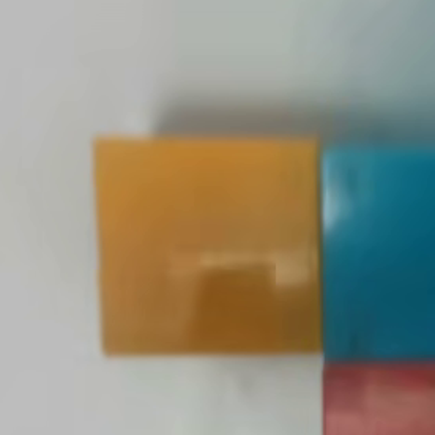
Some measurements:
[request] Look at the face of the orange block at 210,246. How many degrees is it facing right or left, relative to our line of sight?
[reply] Left by 10°.
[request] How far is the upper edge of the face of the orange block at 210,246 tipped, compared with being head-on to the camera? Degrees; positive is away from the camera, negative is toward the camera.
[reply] -6
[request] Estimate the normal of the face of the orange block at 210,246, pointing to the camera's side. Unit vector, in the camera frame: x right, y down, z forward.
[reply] [-0.17, 0.08, -0.98]
